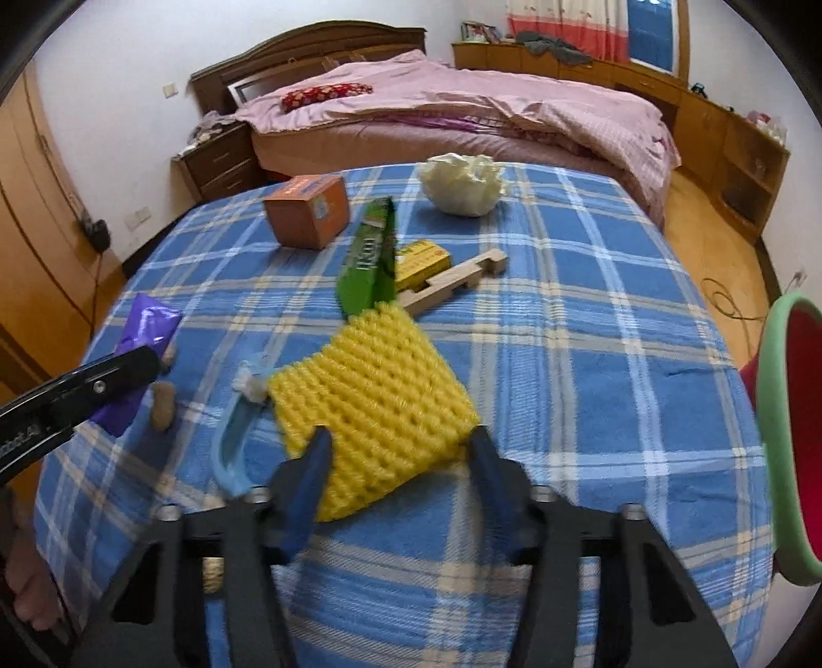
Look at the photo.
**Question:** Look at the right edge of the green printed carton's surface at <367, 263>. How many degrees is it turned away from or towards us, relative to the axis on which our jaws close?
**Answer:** 52° towards us

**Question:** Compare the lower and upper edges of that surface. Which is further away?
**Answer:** the upper edge

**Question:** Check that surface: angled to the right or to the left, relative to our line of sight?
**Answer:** to the left

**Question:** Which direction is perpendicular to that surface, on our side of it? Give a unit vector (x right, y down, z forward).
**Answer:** x=-0.77, y=-0.08, z=-0.63

